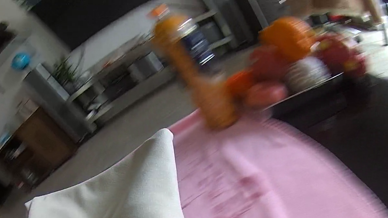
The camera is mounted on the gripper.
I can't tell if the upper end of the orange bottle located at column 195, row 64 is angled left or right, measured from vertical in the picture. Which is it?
left
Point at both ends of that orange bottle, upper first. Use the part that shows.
column 158, row 5 and column 226, row 127
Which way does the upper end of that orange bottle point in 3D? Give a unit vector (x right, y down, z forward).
[-0.43, -0.87, -0.23]
